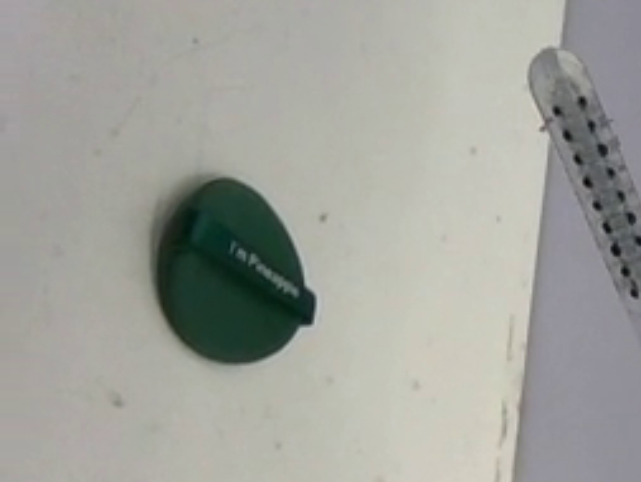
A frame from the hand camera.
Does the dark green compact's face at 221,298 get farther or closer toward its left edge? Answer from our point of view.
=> Closer.
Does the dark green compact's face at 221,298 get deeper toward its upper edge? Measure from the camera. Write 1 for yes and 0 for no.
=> 0
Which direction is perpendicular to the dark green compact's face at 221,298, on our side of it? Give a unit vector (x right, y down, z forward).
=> [0.71, 0.21, -0.67]
